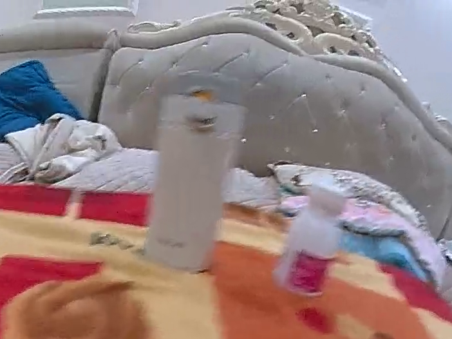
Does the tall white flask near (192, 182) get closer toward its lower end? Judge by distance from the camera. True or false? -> False
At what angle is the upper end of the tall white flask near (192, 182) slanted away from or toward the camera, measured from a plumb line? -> 0 degrees
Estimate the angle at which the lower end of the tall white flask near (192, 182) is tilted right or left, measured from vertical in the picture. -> 8 degrees left
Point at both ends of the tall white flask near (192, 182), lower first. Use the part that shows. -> (179, 269) and (204, 97)
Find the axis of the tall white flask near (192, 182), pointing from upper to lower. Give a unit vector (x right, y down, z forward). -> x=-0.18, y=0.97, z=0.18
